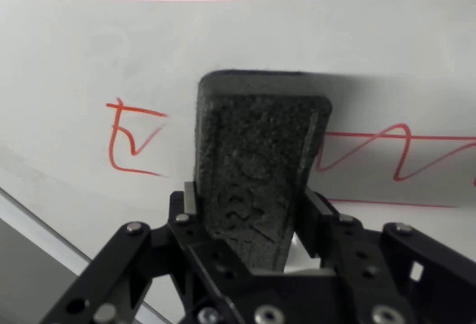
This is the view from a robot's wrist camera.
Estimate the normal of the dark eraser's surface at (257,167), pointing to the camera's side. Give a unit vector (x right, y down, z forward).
[0.14, 0.46, -0.88]
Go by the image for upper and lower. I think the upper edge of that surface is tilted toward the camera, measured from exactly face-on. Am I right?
yep
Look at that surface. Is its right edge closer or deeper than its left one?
deeper
